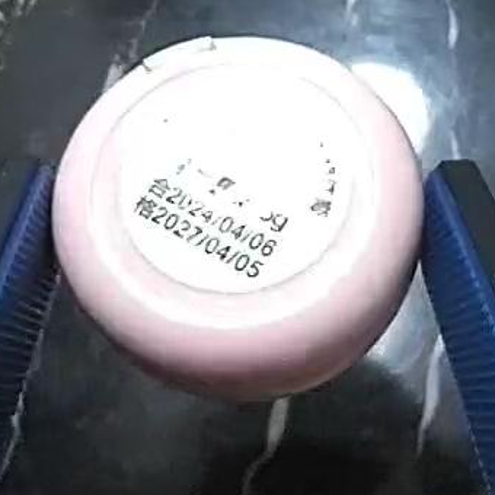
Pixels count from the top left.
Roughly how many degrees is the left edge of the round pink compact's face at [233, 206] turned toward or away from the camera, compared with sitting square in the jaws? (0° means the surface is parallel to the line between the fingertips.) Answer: 6° away from the camera
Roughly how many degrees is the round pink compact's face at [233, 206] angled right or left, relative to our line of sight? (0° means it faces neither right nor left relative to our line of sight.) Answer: 7° left
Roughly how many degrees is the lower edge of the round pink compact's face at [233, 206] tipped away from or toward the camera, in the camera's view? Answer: 21° toward the camera
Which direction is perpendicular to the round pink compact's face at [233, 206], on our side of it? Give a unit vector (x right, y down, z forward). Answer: (-0.10, -0.32, -0.94)
